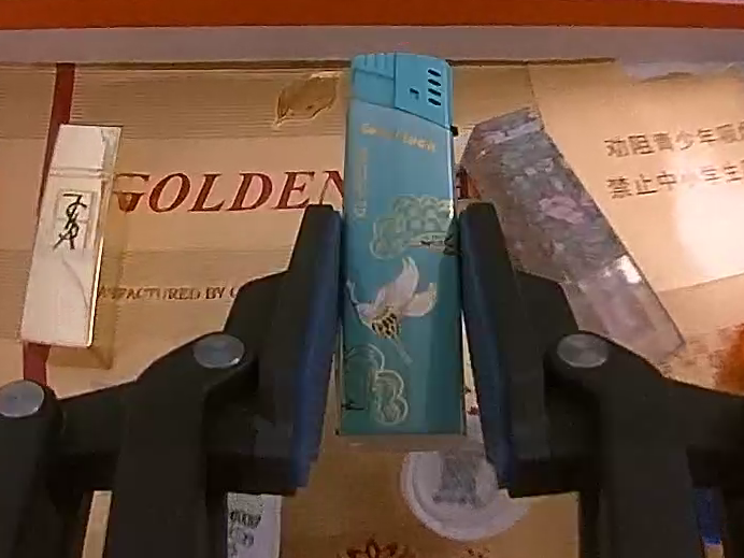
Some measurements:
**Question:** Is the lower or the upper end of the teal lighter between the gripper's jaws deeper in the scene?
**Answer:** upper

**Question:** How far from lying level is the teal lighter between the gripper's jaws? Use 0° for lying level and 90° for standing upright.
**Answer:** 0 degrees

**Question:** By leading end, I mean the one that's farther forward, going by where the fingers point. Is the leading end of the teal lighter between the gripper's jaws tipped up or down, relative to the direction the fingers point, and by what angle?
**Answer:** 37 degrees up

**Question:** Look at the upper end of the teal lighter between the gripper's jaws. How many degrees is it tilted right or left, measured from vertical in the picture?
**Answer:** 1 degree left

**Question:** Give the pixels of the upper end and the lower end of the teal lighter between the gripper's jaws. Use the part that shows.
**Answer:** (x=399, y=54) and (x=404, y=436)

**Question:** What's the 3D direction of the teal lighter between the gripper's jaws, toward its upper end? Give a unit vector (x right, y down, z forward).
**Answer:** x=0.01, y=-0.95, z=0.31

